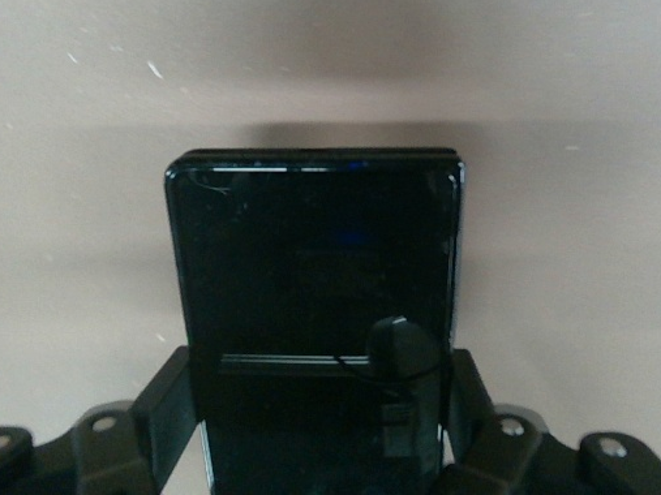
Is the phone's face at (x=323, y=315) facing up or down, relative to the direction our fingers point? down
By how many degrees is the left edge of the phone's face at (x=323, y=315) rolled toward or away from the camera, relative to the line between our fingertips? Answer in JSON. {"direction": "away", "degrees": 1}
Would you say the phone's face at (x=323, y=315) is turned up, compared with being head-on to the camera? nope
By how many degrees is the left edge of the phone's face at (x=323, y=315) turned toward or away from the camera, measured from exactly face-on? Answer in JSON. {"direction": "away", "degrees": 5}
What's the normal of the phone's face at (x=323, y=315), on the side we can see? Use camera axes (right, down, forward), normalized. (-0.07, 0.42, -0.91)
